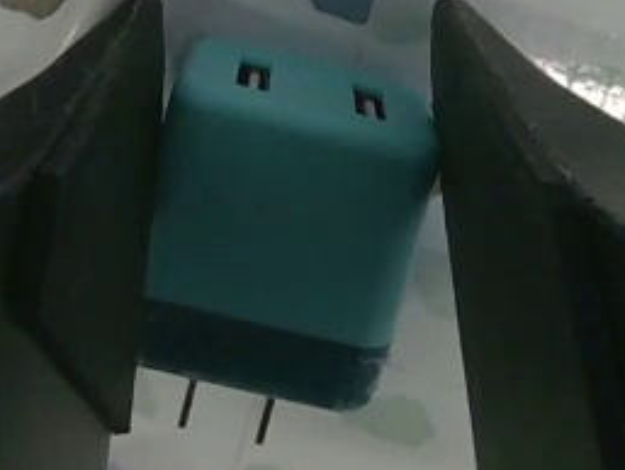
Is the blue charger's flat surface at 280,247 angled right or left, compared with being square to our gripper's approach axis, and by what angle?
3° right
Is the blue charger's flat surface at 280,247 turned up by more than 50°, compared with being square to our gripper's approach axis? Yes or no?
no
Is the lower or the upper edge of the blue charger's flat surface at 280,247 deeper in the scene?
lower
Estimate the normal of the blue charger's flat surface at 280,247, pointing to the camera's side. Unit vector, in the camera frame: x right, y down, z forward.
x=0.04, y=0.50, z=-0.87
